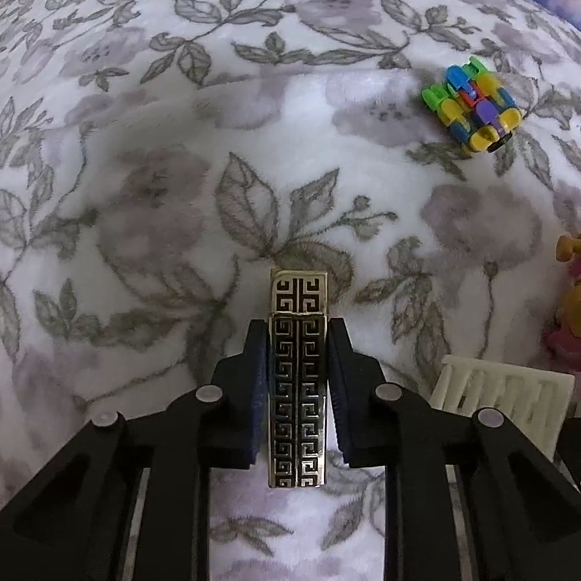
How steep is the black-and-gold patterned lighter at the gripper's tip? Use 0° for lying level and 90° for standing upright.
5 deg
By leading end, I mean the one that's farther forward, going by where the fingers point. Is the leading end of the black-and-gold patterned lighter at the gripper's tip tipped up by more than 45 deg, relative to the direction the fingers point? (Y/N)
Y
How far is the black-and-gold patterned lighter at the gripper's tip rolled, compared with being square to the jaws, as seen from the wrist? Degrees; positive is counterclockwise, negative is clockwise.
-2
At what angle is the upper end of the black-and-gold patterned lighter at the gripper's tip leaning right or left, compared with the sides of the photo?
right by 2 deg
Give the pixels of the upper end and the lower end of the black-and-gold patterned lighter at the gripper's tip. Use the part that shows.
301,270 and 293,488
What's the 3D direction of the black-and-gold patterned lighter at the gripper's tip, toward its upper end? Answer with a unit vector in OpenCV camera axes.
x=0.03, y=-1.00, z=0.08
